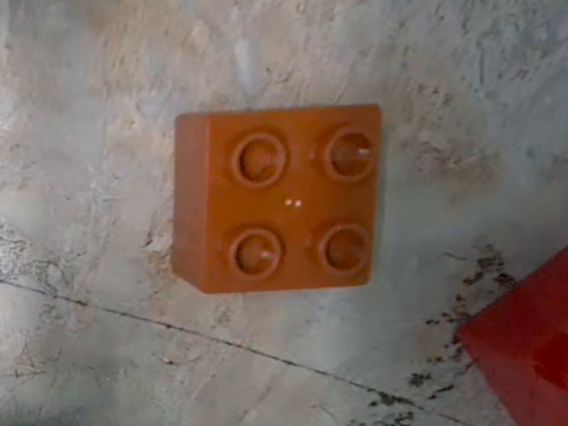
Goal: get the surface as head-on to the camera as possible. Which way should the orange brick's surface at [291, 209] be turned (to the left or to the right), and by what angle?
turn it left by 23 degrees

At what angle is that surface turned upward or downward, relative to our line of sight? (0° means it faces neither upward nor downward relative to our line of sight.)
down by 6 degrees

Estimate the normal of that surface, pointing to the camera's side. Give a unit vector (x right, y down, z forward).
x=0.38, y=0.10, z=-0.92

